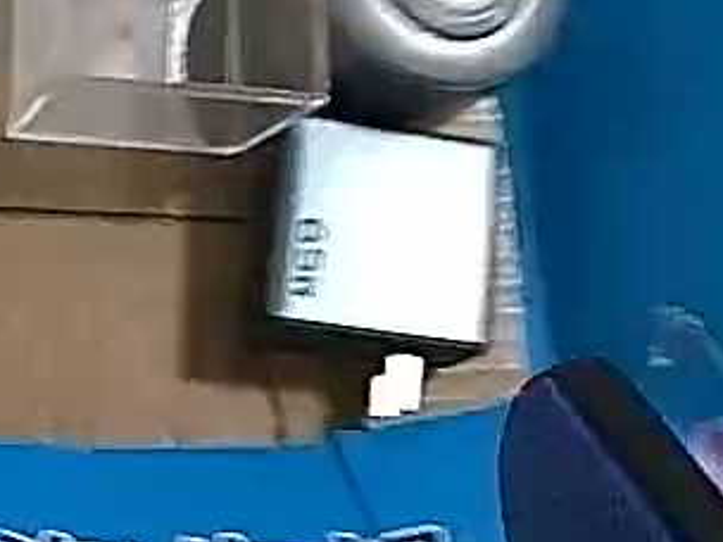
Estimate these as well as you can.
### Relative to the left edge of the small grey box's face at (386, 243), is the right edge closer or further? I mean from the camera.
further

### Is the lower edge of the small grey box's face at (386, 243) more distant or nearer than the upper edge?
nearer

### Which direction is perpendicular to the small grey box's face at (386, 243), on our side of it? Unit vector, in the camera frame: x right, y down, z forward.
(0.35, -0.18, -0.92)

